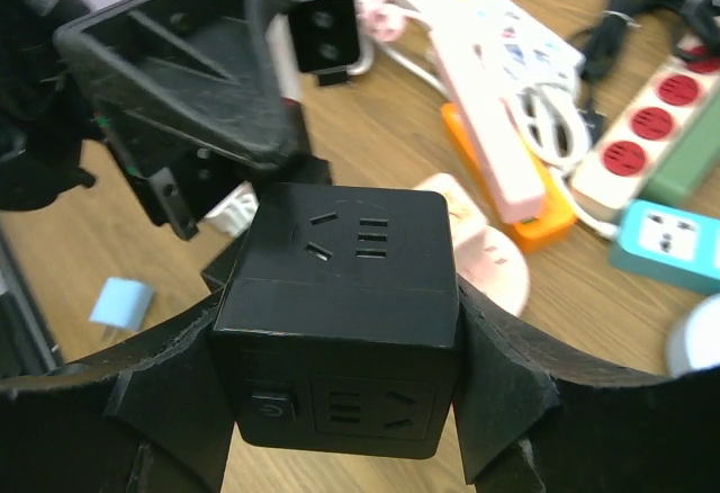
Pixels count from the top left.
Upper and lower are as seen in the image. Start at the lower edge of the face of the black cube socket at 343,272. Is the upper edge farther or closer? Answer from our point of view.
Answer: farther
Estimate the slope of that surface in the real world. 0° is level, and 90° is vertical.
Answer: 21 degrees
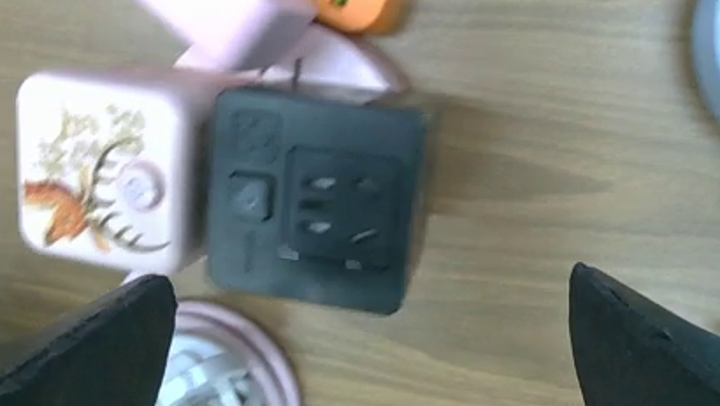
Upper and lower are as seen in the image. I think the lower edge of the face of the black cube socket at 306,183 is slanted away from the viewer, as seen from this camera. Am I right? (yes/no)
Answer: yes
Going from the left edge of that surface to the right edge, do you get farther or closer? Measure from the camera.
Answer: closer
